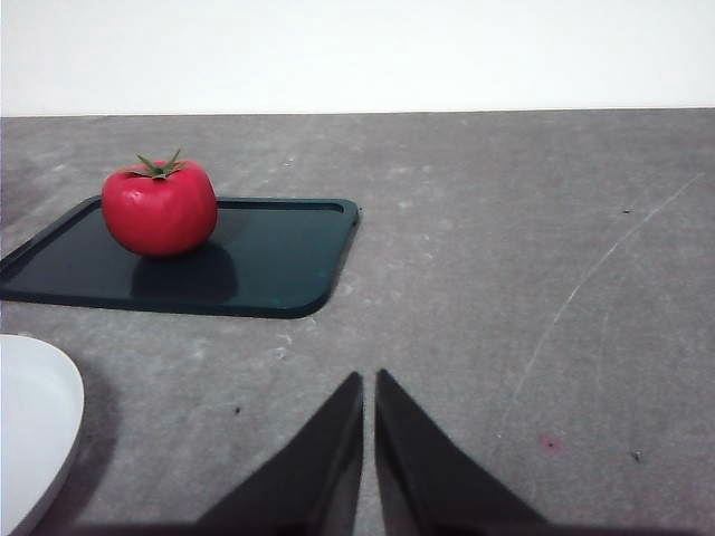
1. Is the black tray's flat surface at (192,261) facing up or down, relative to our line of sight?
up
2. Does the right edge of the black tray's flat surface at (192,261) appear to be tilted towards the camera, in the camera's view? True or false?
true
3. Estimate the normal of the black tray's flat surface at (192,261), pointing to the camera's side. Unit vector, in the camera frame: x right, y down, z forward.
[-0.07, -0.84, -0.54]
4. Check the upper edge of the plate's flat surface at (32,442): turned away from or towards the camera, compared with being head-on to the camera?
away
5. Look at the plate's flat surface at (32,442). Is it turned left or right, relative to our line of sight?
left
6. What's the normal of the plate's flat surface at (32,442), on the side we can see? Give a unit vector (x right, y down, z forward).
[-0.11, -0.81, -0.57]
